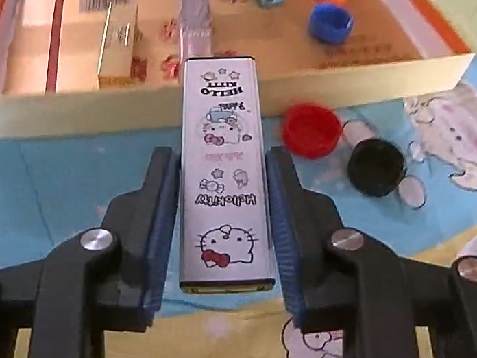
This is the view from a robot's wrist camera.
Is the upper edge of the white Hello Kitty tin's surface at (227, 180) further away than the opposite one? Yes
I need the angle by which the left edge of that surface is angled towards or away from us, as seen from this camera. 3 degrees towards
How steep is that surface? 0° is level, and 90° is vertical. 9 degrees
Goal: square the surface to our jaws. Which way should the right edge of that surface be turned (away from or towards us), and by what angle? Turn it 1 degree towards us
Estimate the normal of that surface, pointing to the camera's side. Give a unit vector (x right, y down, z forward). (0.06, -0.40, -0.91)
